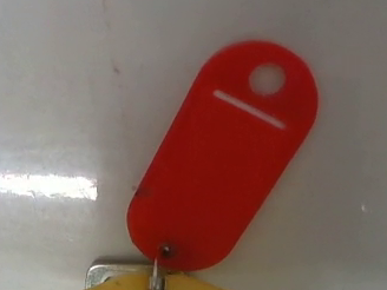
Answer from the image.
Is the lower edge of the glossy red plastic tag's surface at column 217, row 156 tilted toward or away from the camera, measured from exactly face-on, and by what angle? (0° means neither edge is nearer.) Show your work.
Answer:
Normal (right, down, forward): x=-0.10, y=0.34, z=-0.94
Result: away by 21°
